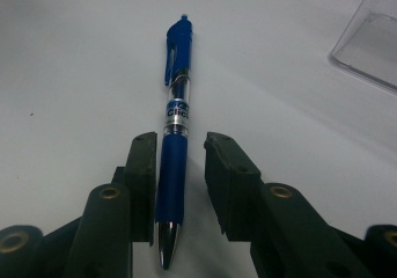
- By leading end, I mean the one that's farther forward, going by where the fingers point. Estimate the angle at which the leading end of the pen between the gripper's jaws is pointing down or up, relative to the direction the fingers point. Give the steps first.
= Ends: upper (180,15); lower (168,269)
Axis, lower to upper (right, down, forward): [0.00, -0.87, 0.50]
Fingers: [-0.15, -0.30, 0.94]
Result: 43 degrees up
